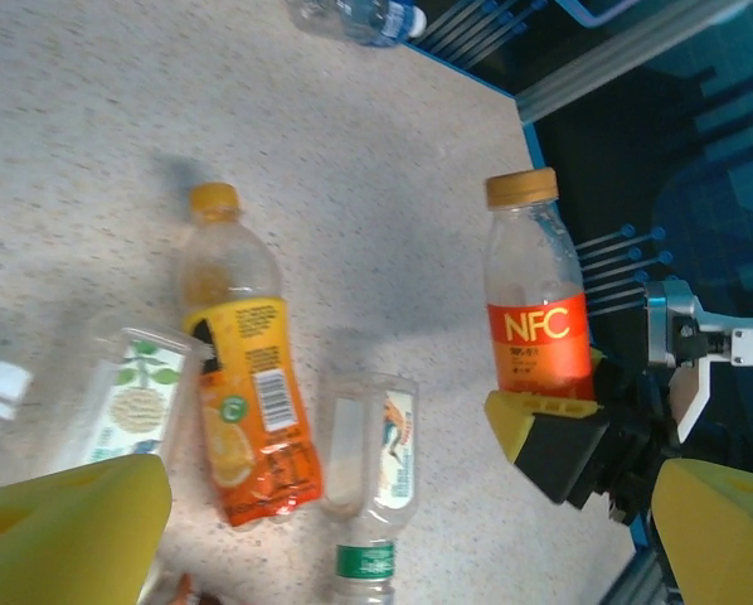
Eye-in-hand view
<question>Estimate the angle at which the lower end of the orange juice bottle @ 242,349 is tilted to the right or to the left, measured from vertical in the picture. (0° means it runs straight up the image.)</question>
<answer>11° to the right</answer>
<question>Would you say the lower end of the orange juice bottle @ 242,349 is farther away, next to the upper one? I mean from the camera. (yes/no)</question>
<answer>No</answer>
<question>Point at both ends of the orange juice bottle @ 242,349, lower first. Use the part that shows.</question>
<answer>276,517 and 210,183</answer>
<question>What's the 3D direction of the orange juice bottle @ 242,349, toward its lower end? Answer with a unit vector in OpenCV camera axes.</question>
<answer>(0.24, 0.95, -0.20)</answer>
